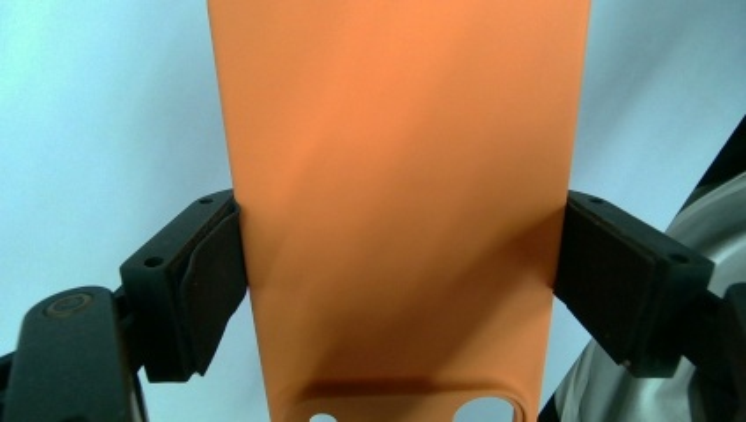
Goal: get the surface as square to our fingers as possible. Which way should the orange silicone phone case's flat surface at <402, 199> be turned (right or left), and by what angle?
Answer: turn it 1 degree left
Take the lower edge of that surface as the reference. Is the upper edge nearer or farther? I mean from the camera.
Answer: nearer
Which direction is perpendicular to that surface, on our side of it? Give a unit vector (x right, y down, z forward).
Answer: [0.02, 0.28, -0.96]
